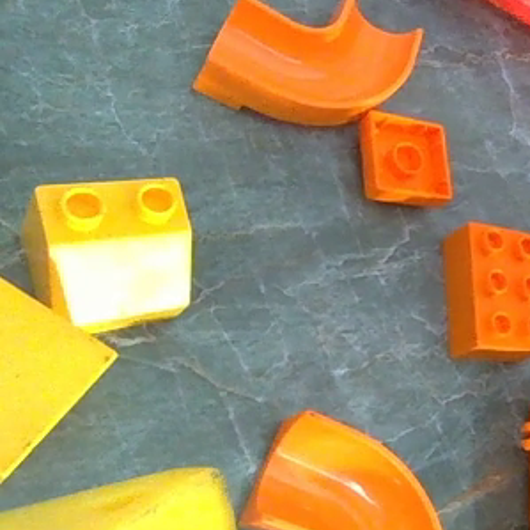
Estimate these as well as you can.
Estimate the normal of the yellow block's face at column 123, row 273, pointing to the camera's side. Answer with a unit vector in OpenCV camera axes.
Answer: (0.41, 0.48, -0.78)
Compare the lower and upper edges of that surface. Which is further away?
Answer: lower
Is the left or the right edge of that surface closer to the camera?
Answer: left
